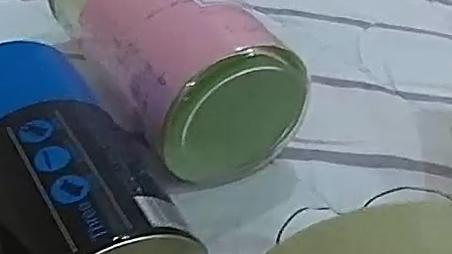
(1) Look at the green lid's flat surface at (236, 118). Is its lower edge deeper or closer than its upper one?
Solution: deeper
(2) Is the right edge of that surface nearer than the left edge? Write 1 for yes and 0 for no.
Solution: 0
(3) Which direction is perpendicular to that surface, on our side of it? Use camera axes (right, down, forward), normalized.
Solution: [0.48, 0.56, -0.67]
